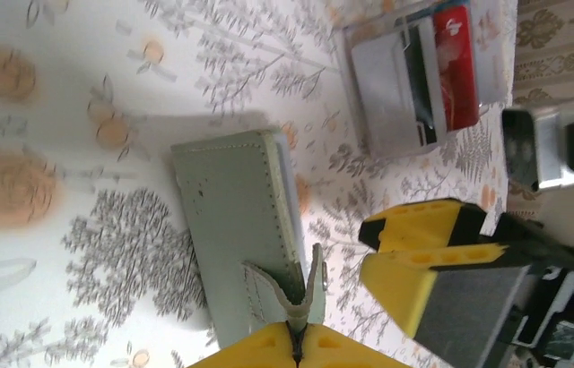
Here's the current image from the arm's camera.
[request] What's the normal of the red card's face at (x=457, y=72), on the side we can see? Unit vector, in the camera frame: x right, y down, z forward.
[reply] [-0.02, 0.31, -0.95]
